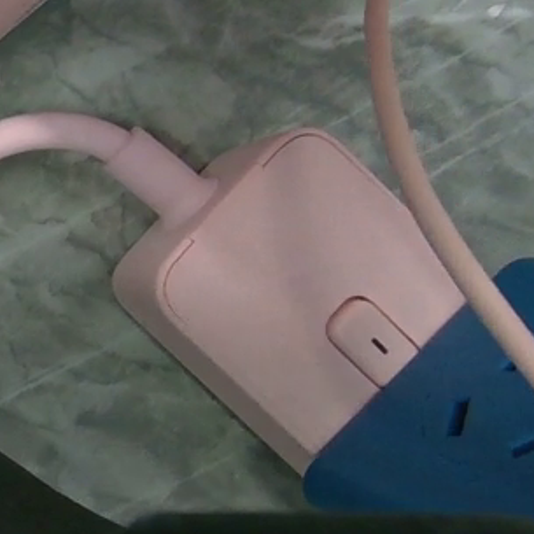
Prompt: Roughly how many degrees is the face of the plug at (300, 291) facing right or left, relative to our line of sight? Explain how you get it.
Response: Normal (right, down, forward): [0.39, 0.00, -0.92]
Result: right by 25 degrees

